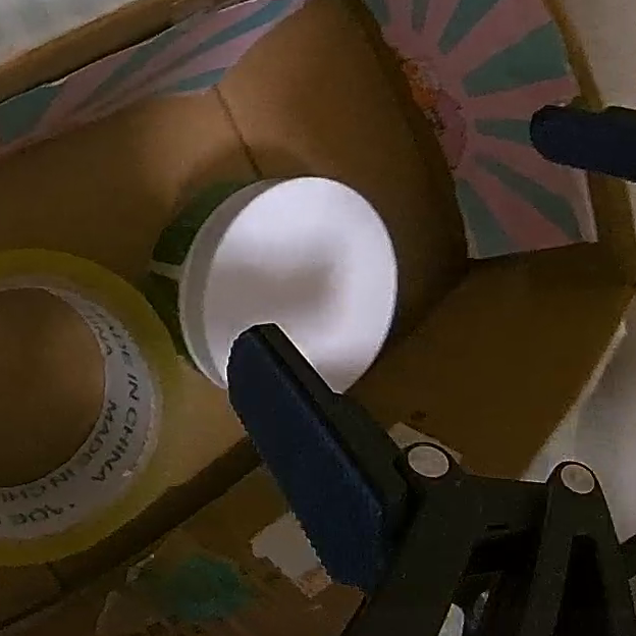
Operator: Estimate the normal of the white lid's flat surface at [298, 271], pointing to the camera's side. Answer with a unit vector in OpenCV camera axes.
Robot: x=0.56, y=0.13, z=-0.82
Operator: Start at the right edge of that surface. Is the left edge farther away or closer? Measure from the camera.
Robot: Closer
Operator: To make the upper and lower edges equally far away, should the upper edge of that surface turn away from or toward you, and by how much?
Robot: Turn it 4° away from me
